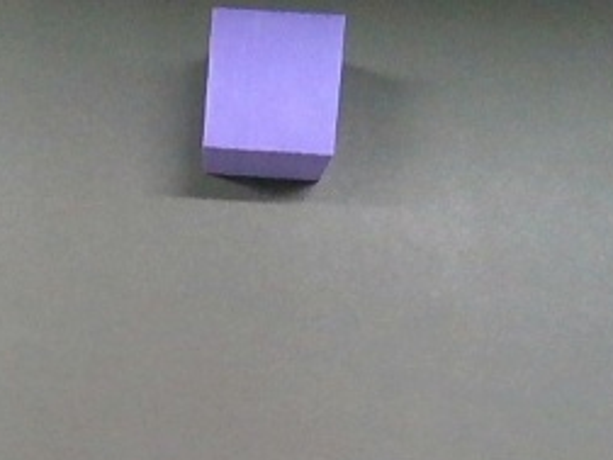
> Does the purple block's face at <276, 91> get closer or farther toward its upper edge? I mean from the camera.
Farther.
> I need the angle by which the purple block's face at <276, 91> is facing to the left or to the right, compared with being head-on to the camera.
4 degrees right.
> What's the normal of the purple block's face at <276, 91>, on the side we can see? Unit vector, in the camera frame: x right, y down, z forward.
x=0.09, y=-0.11, z=-0.99
